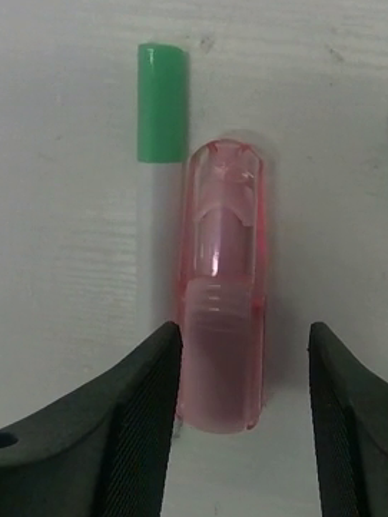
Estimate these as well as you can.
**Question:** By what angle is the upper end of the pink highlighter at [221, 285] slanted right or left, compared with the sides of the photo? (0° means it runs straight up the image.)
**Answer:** right by 1 degree

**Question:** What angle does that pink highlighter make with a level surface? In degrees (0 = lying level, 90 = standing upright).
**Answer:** 5 degrees

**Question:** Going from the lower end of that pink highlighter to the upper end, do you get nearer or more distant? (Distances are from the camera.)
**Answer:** nearer

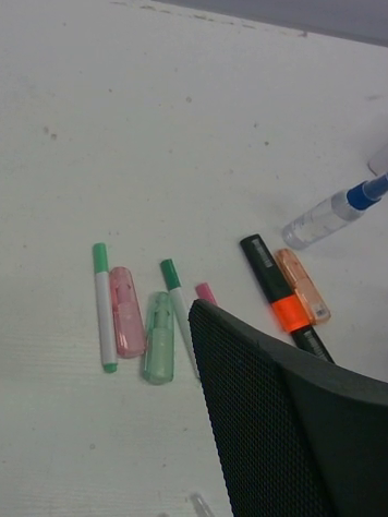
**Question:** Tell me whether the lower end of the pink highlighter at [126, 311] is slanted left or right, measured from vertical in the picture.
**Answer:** right

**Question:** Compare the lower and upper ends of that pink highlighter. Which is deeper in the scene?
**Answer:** the upper end

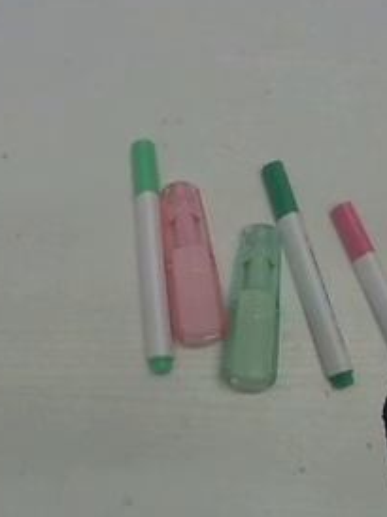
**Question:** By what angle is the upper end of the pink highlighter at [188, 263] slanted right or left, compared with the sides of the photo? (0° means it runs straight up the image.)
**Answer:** left by 9 degrees

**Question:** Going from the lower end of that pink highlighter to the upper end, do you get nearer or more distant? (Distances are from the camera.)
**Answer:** more distant

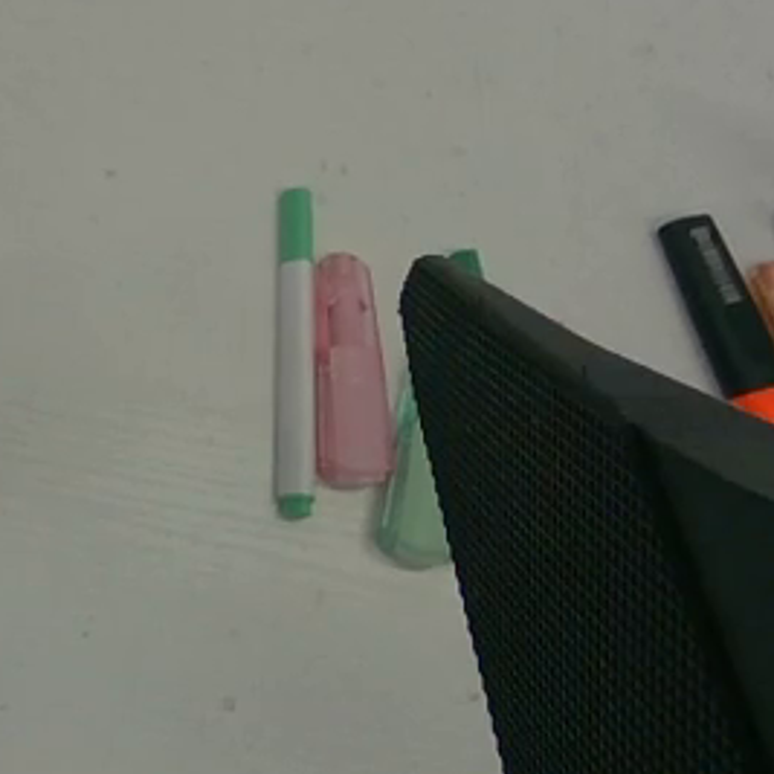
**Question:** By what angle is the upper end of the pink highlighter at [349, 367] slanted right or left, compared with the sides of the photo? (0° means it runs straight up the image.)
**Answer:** left by 3 degrees

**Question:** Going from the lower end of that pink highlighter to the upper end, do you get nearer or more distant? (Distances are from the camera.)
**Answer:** more distant

